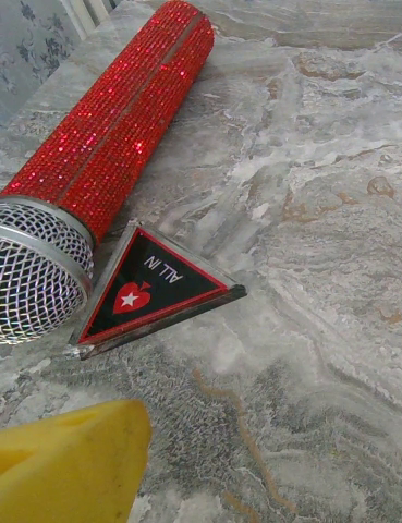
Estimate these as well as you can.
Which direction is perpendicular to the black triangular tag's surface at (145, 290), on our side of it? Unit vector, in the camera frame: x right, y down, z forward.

x=-0.29, y=-0.58, z=-0.76

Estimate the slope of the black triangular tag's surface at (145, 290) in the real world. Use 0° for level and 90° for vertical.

2 degrees

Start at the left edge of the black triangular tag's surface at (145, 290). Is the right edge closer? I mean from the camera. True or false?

true

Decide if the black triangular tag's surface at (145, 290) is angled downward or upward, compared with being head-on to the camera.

up

